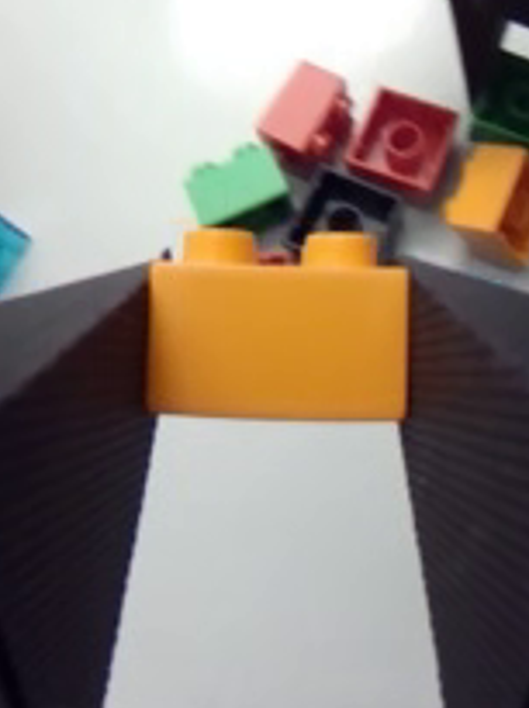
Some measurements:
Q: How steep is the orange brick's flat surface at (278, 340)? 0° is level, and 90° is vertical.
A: 18 deg.
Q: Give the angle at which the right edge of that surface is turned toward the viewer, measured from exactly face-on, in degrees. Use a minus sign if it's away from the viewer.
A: 0
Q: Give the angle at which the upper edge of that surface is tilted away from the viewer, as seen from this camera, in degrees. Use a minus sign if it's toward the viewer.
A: -8
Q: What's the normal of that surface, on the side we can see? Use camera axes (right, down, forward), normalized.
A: (-0.02, 0.16, -0.99)
